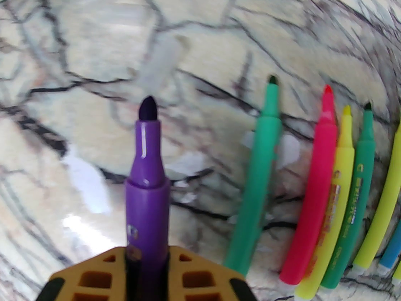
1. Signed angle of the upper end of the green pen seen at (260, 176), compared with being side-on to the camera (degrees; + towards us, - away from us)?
0
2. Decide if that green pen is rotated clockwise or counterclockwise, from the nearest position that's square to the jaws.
Clockwise
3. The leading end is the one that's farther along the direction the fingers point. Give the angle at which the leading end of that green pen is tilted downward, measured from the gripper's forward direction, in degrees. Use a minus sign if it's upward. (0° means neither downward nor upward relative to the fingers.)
-54
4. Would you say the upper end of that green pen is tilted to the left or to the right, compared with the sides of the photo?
To the right
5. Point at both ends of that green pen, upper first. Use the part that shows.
(271, 75) and (233, 273)
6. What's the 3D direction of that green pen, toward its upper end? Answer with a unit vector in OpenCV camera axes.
[0.18, -0.98, 0.07]
